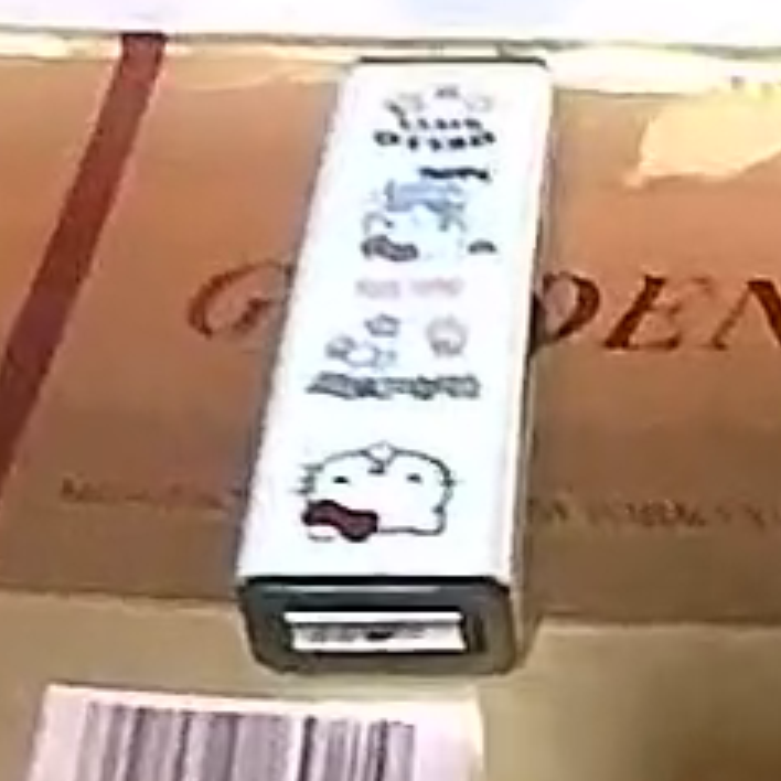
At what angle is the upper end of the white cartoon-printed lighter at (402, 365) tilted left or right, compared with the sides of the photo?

right by 7 degrees

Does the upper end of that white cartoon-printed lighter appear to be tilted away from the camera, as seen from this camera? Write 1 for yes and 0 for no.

1

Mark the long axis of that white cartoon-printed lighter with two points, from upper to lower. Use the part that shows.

(448, 47) and (372, 684)

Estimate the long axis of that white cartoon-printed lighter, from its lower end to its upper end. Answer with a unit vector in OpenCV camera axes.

(0.09, -0.70, 0.71)

